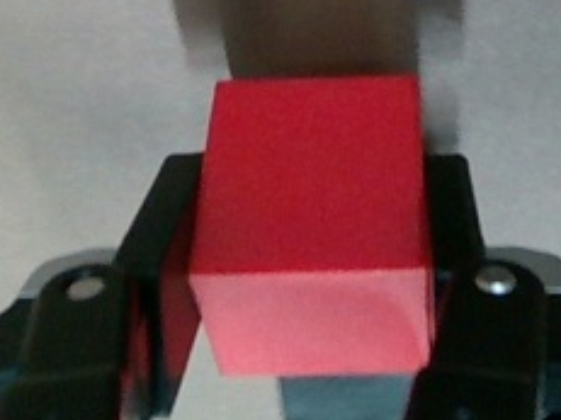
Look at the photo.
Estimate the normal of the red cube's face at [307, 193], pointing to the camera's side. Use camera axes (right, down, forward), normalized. x=-0.10, y=-0.53, z=-0.85
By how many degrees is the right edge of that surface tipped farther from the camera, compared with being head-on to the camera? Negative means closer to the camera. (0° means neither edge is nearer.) -5
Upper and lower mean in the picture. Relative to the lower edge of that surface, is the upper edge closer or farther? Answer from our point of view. farther
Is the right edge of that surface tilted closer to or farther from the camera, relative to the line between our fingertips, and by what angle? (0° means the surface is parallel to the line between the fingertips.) closer to the camera by 1 deg
